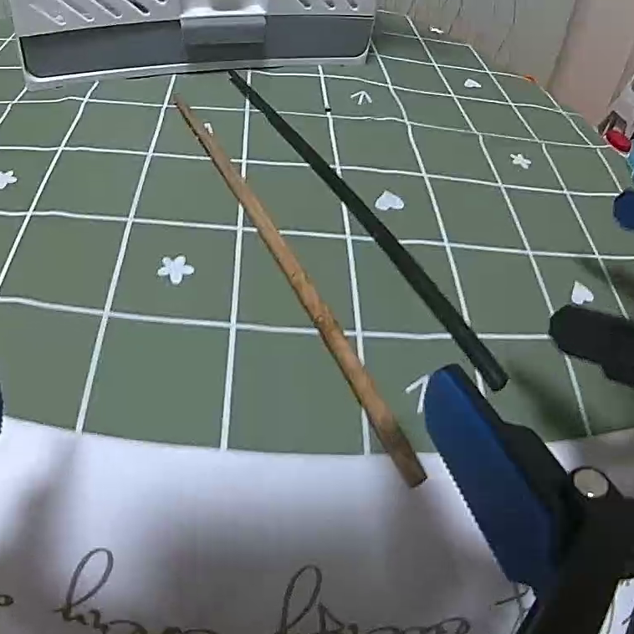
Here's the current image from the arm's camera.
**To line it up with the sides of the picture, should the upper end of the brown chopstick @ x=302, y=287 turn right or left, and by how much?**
Turn it 32 degrees right

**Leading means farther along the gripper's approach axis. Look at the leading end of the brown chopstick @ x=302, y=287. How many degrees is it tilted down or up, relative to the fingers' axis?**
30 degrees up

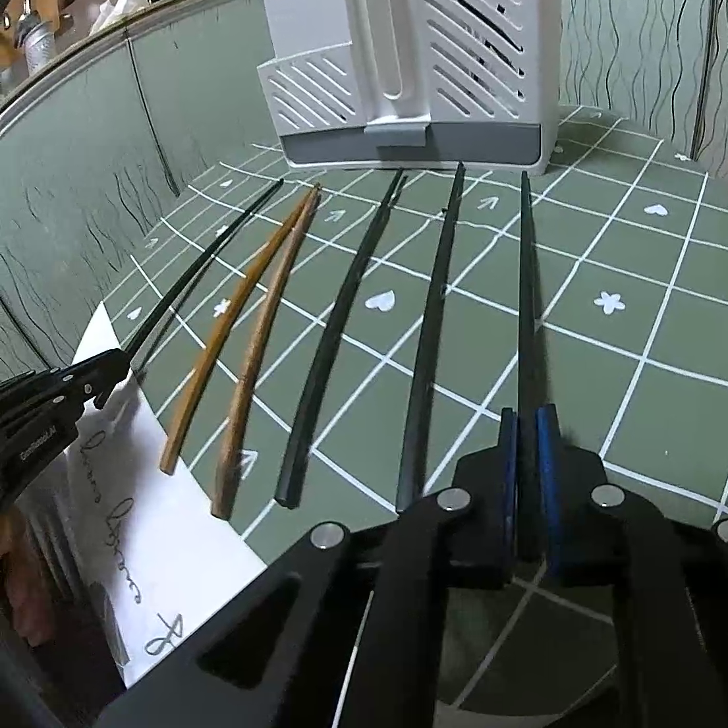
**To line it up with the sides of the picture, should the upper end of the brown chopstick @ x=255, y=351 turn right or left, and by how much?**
Turn it 16 degrees left

